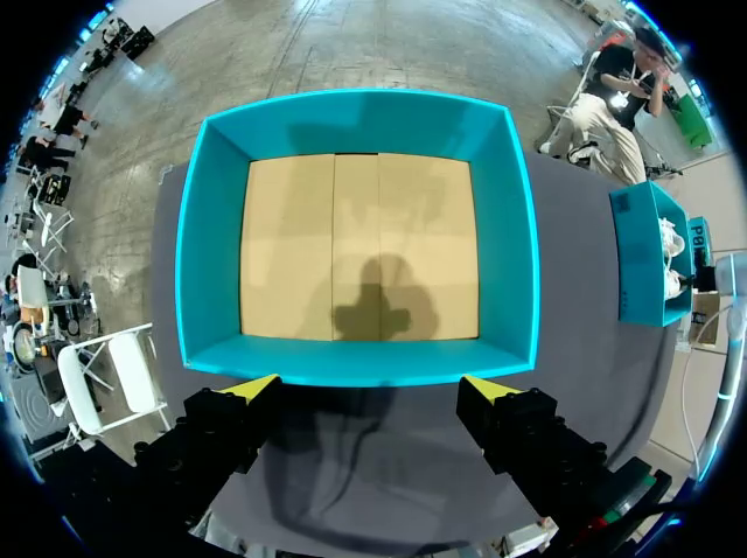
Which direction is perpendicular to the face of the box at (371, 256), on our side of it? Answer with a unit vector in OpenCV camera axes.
(0.02, -0.02, -1.00)
